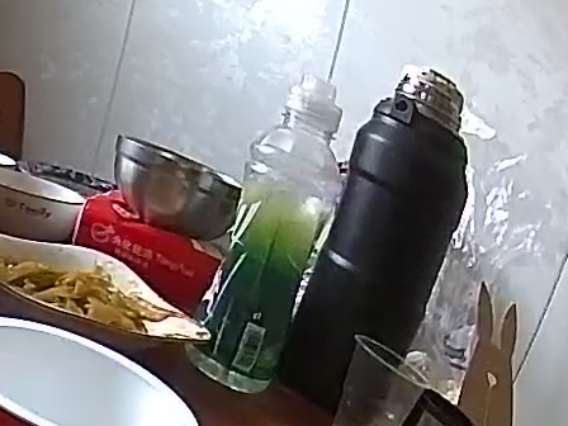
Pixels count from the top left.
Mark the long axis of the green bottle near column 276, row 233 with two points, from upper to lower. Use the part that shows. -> column 318, row 79 and column 221, row 384
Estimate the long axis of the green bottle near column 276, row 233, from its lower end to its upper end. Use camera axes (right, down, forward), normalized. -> x=0.37, y=-0.93, z=0.05
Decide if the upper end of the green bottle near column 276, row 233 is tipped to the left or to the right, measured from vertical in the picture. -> right
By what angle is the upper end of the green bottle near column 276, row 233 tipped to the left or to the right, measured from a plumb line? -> left by 2 degrees
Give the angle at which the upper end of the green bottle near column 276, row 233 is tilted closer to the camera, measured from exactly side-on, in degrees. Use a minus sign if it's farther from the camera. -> -1
